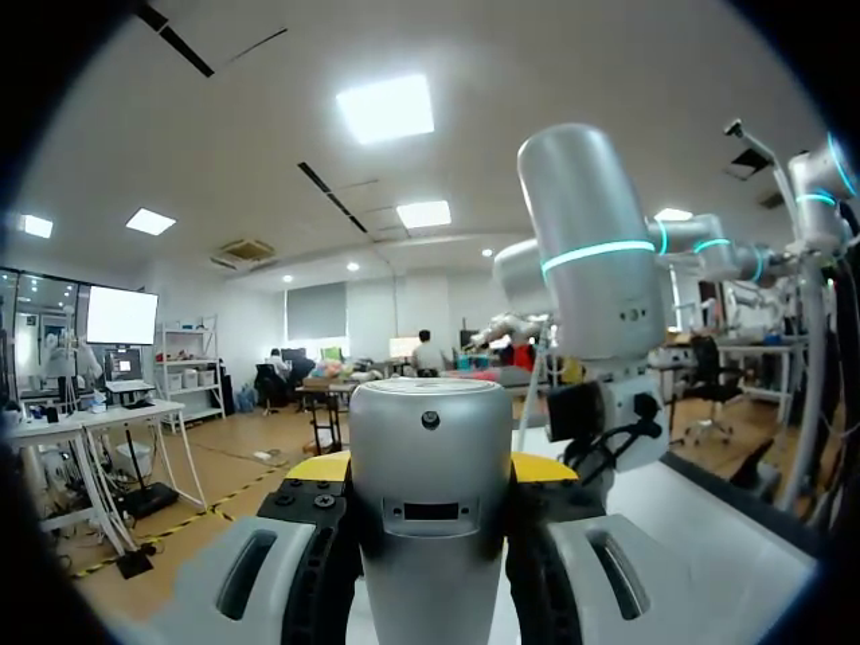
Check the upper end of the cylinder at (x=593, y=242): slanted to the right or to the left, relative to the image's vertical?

Left.

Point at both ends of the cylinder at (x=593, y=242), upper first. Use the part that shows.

(x=549, y=128) and (x=616, y=362)

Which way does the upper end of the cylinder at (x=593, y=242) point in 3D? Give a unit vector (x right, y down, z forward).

[-0.18, -0.98, 0.05]

